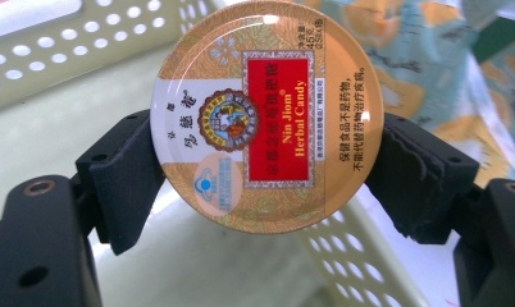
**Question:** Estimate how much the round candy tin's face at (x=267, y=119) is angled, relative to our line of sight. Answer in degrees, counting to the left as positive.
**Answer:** -5

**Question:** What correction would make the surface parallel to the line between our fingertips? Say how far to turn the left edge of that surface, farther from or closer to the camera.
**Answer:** 0°

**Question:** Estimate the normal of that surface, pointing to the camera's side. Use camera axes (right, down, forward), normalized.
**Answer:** [0.05, 0.02, -1.00]

